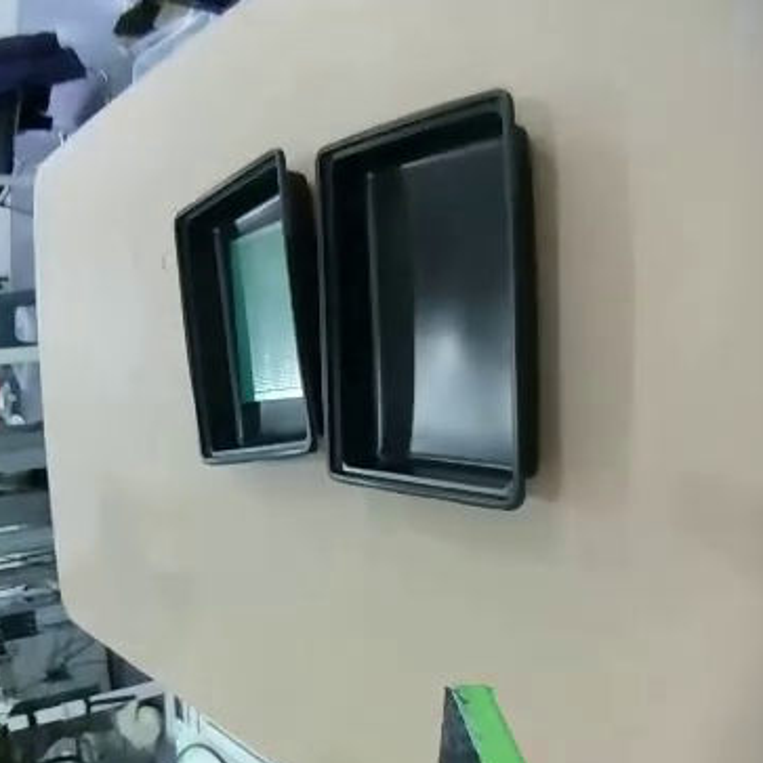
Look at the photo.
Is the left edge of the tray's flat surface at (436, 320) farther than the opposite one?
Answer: yes
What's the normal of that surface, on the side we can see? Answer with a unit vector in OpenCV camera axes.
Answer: [-0.73, 0.02, -0.68]
